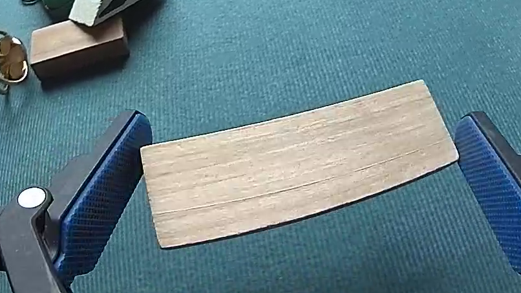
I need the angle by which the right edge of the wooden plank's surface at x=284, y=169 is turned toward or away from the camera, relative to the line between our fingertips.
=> 3 degrees away.
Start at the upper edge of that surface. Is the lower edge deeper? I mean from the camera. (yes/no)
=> No.
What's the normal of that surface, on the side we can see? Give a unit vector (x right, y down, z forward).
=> x=-0.03, y=-0.33, z=-0.94
